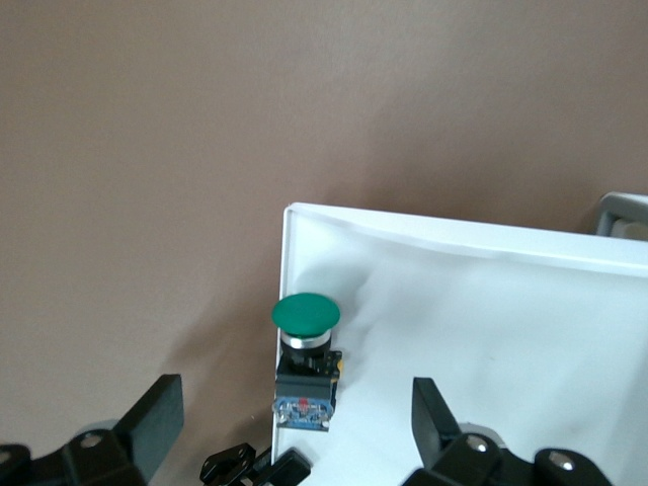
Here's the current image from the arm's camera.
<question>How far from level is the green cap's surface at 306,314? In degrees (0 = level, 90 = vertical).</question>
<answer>55 degrees.</answer>
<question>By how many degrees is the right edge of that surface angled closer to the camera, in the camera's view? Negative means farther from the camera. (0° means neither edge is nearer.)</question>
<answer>0</answer>
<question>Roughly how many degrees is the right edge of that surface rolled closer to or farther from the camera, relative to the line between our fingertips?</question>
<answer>3 degrees farther.</answer>
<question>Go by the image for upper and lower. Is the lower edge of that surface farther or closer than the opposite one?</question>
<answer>Closer.</answer>
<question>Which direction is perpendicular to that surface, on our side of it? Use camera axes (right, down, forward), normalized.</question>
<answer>x=0.04, y=-0.58, z=-0.81</answer>
